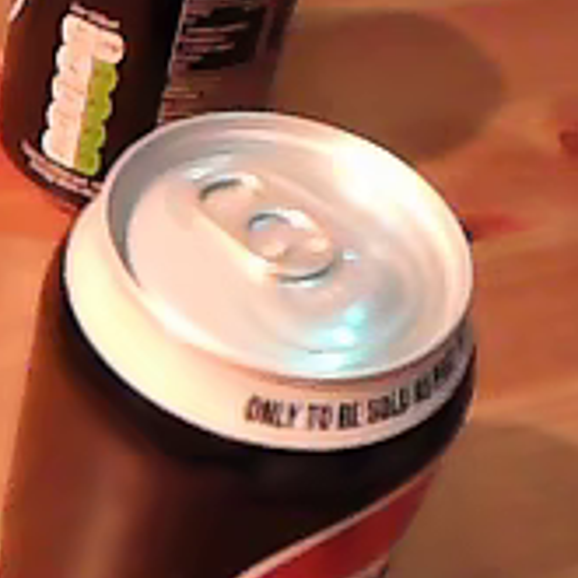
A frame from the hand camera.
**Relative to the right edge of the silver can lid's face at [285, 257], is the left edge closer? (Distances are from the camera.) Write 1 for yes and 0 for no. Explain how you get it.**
Normal (right, down, forward): x=0.20, y=-0.66, z=-0.72
Result: 1

